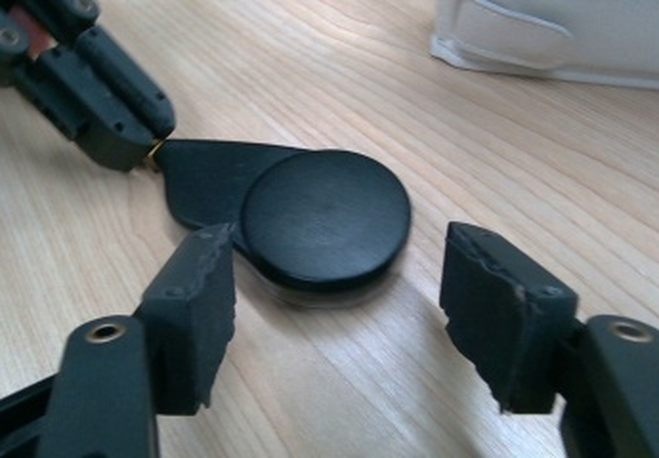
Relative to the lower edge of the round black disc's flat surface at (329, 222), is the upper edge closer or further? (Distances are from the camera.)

further

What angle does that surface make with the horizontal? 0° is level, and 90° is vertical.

3 degrees

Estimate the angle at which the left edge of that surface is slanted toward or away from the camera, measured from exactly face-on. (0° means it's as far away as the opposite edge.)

0 degrees

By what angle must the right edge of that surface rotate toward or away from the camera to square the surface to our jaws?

turn it 3 degrees away from the camera

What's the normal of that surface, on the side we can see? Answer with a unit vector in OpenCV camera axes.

[0.00, -0.53, -0.85]

